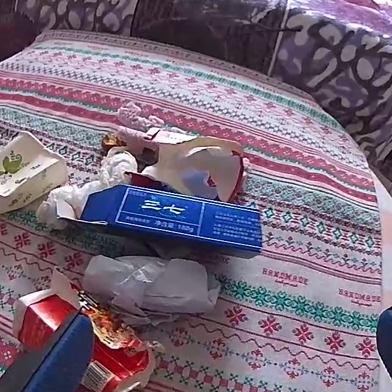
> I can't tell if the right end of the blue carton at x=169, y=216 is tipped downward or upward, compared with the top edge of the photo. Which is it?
Down
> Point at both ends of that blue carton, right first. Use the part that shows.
x=264, y=231 and x=74, y=200
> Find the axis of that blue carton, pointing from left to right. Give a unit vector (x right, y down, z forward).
x=0.99, y=0.16, z=-0.05
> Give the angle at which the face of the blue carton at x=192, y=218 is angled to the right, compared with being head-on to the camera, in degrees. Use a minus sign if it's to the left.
6
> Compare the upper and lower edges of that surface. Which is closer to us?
Lower
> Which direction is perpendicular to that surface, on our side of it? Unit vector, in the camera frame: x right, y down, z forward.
x=0.09, y=-0.65, z=-0.75
